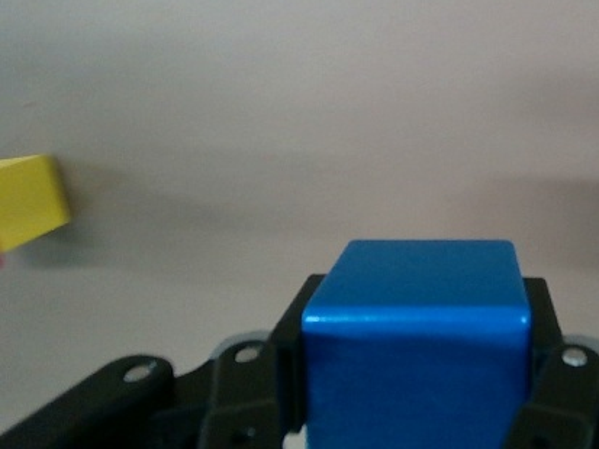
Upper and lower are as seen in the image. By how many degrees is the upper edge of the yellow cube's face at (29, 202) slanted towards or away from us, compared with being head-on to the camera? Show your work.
Normal (right, down, forward): (0.90, -0.05, -0.44)
Result: 3° away from us
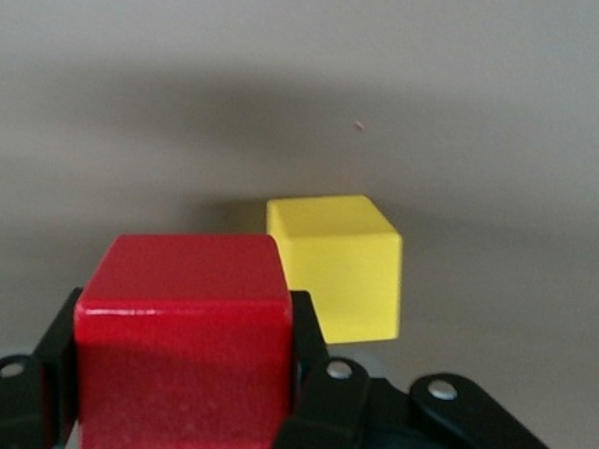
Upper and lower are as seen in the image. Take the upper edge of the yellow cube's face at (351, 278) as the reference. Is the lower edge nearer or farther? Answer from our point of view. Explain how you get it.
Normal (right, down, forward): (0.20, 0.32, -0.93)
Result: farther
